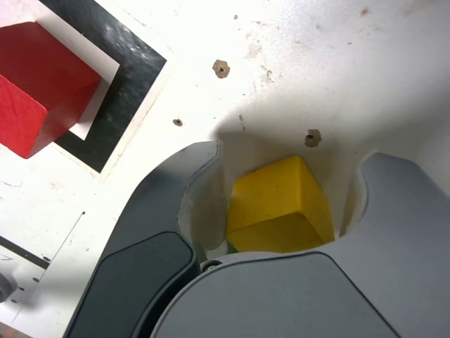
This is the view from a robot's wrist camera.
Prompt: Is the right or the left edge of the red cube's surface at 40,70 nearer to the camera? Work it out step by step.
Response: Normal (right, down, forward): x=0.66, y=-0.50, z=-0.56
Result: the left edge

